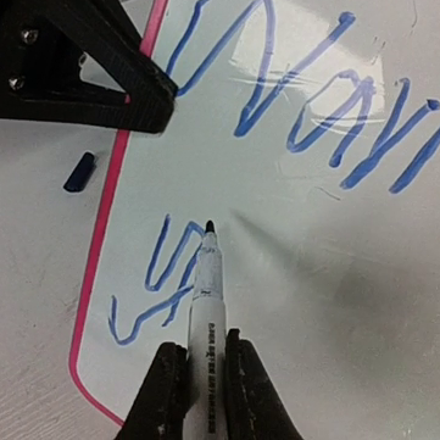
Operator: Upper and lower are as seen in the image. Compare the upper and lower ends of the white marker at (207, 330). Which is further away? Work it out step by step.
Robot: Ends: upper (207, 221); lower (206, 439)
Axis, lower to upper (right, down, forward): [-0.02, -0.53, 0.85]
Result: Upper.
